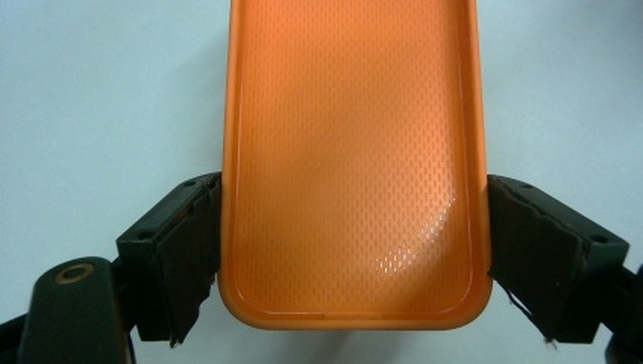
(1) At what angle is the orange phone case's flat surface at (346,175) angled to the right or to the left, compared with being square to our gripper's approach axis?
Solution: 1° left
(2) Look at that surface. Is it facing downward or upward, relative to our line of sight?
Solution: up
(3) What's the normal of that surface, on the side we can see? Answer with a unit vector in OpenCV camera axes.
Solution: [-0.01, -0.13, -0.99]
